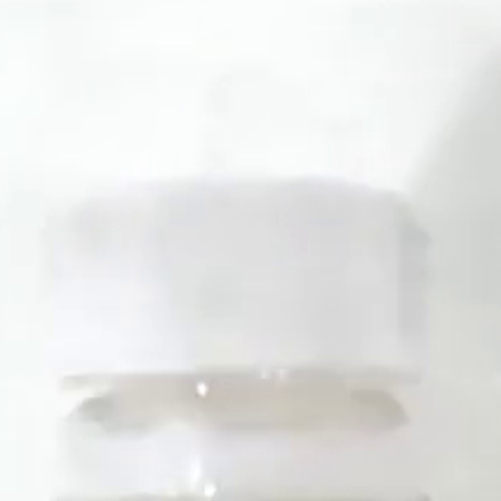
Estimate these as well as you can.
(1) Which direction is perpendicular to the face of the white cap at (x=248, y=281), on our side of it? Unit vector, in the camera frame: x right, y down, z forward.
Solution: [-0.23, -0.23, -0.95]
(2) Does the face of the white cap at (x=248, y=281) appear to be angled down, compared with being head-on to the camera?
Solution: Nope.
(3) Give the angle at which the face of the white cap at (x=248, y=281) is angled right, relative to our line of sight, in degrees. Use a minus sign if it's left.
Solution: -14
